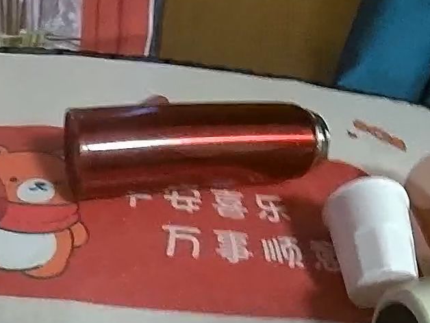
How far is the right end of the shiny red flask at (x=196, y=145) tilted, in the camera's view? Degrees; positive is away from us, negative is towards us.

25

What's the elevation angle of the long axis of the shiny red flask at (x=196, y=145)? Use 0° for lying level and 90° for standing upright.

1 degree

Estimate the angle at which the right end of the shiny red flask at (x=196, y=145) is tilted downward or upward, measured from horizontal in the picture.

5 degrees upward

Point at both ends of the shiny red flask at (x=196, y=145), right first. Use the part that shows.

(x=328, y=137) and (x=63, y=158)

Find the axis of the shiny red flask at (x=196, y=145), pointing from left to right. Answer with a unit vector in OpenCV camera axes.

[0.90, -0.09, 0.42]

